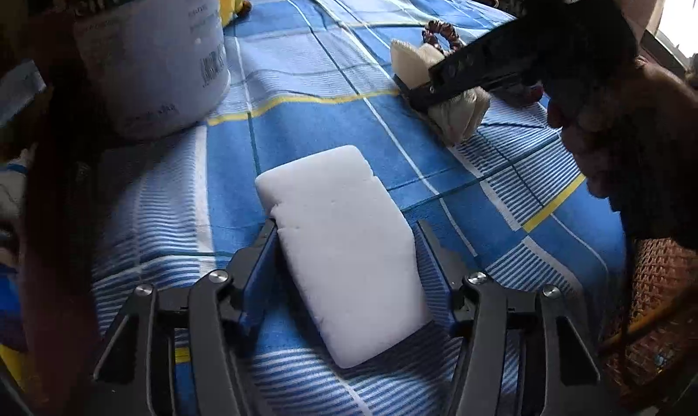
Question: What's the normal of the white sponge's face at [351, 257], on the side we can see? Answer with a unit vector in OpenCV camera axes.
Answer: x=0.10, y=-0.42, z=-0.90

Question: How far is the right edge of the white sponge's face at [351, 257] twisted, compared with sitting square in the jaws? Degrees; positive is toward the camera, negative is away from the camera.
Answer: -4

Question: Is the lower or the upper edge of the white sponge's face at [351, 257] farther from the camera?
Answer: Upper.

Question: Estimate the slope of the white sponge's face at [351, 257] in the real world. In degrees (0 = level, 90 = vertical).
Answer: 8 degrees.

